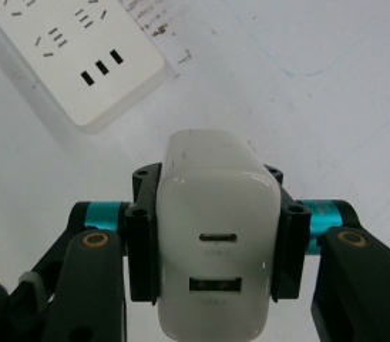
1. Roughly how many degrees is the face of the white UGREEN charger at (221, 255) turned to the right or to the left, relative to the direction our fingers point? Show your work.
Normal (right, down, forward): x=0.06, y=0.31, z=-0.95
Fingers: x=-0.08, y=-0.31, z=0.95
Result: Left by 1°.
